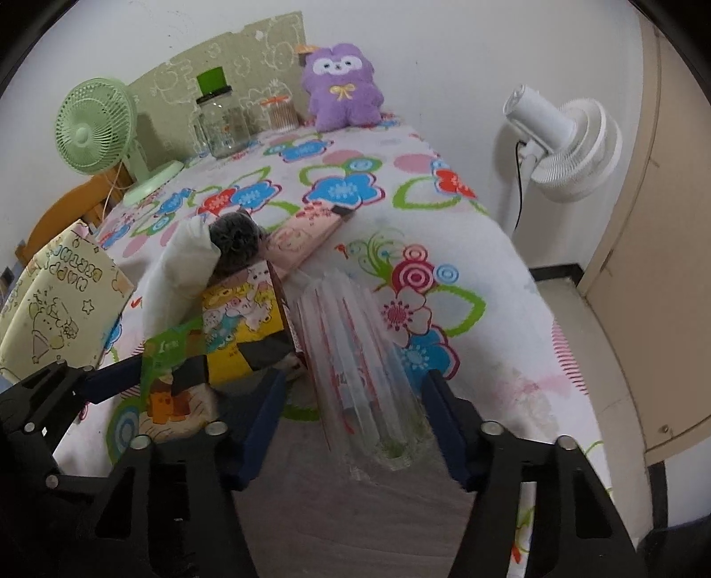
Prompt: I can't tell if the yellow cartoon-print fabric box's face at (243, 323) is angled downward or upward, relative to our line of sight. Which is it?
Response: up

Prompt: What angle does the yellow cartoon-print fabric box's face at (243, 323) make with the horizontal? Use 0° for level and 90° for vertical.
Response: 2 degrees

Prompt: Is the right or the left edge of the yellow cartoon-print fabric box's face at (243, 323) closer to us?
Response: right

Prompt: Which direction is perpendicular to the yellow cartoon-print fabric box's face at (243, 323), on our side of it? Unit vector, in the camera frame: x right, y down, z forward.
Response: x=-0.11, y=-0.65, z=-0.75

